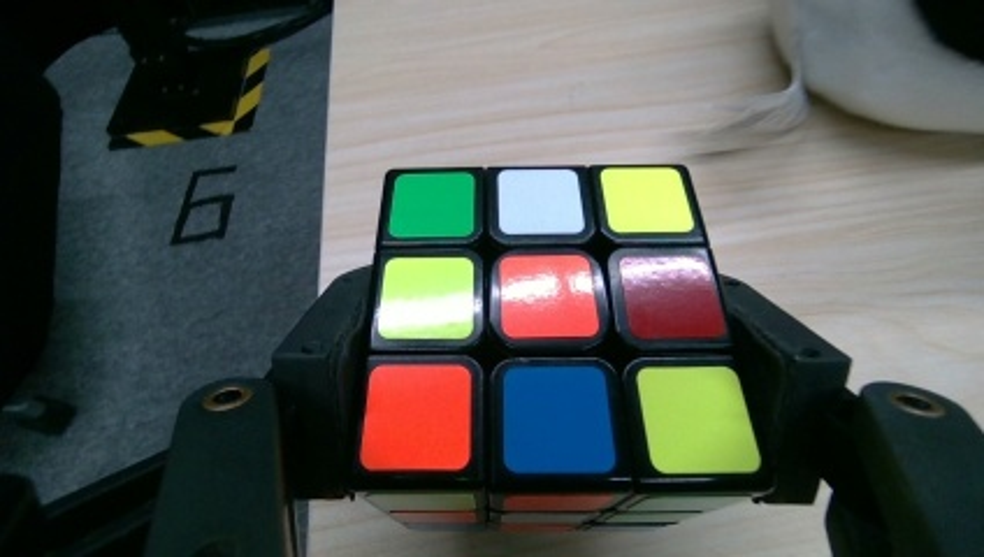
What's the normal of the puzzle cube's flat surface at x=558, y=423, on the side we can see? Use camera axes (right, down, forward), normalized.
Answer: [-0.04, -0.56, -0.83]
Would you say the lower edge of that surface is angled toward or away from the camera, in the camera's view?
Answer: toward
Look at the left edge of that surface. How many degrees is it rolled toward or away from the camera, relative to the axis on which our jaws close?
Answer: away by 2 deg
